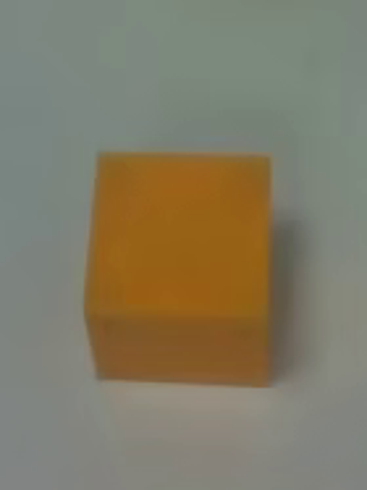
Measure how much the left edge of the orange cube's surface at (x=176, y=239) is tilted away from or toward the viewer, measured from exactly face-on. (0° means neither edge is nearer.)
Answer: away by 4°
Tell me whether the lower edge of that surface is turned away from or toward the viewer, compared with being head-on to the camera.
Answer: toward
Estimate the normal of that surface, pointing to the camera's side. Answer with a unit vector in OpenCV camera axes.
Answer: (-0.06, -0.45, -0.89)
